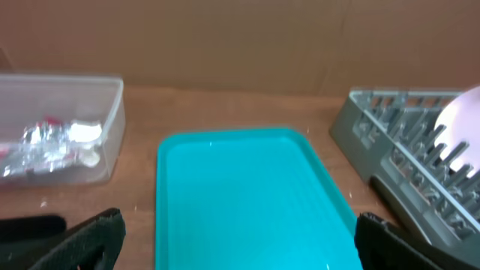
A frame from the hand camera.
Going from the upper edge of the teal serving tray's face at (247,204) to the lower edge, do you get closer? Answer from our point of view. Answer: Yes
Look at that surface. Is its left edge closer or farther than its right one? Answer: Closer
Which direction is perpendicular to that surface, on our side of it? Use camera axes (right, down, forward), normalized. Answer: (0.12, -0.76, -0.63)
